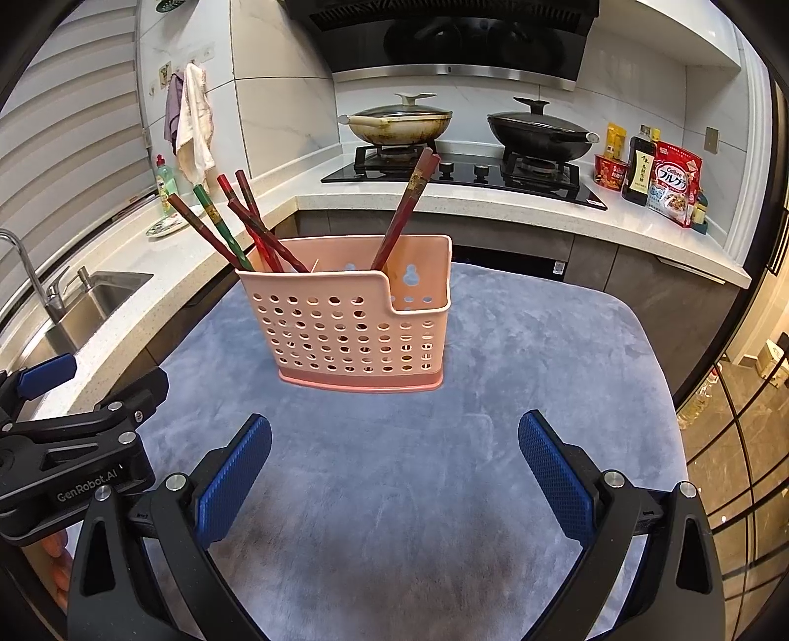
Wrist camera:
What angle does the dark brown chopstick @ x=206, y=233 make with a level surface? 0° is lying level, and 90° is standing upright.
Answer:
66°
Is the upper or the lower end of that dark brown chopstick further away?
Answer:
lower
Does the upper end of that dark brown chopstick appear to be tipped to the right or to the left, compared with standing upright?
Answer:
left
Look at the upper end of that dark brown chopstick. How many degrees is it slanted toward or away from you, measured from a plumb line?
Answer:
toward by 2°
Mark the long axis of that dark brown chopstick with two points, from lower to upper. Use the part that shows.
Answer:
x=245, y=271 and x=170, y=195
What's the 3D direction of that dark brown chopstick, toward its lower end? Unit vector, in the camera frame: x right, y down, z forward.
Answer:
(0.33, 0.50, 0.80)
